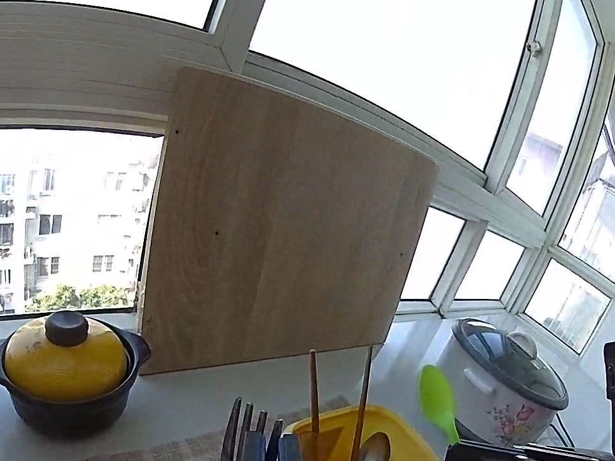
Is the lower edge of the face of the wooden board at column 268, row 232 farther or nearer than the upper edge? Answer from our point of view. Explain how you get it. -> Normal (right, down, forward): x=0.63, y=0.26, z=-0.74
Result: farther
